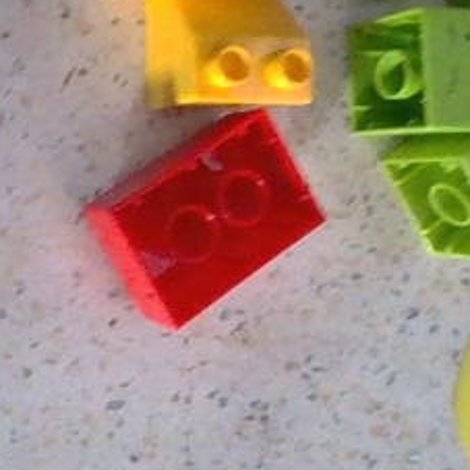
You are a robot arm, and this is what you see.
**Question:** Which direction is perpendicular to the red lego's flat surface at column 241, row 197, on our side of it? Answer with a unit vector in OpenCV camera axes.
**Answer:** [0.46, 0.09, -0.88]

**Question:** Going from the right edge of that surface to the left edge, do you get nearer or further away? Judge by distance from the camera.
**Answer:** Nearer.

